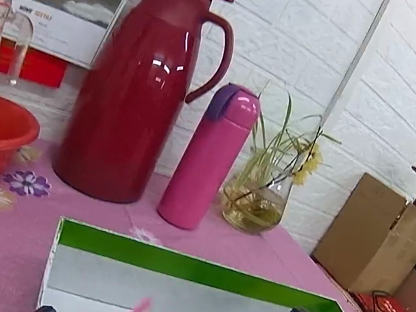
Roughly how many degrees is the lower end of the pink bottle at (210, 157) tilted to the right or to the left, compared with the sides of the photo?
28° left.
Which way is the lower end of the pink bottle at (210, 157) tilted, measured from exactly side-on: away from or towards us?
Away.
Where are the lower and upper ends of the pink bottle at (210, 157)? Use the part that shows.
(174, 225) and (245, 89)
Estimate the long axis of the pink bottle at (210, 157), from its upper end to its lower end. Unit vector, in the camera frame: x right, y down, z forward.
[-0.45, 0.87, 0.23]
